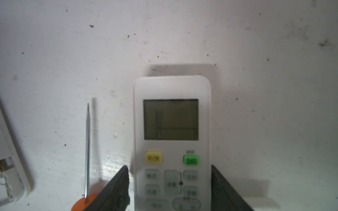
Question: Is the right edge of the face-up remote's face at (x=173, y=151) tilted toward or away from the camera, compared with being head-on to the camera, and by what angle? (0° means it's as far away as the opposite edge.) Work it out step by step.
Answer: Normal (right, down, forward): x=-0.07, y=0.05, z=-1.00
Result: 2 deg toward

